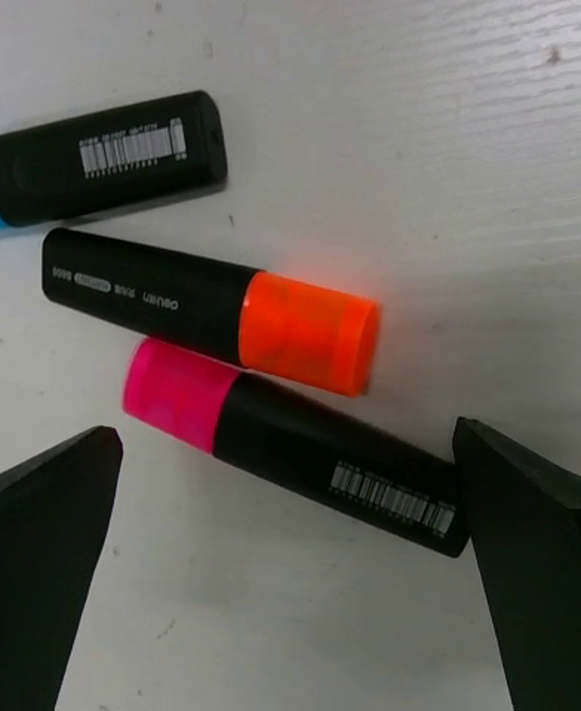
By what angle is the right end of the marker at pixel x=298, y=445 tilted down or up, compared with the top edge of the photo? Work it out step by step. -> Ends: right x=473, y=524; left x=128, y=368
Result: down by 24 degrees
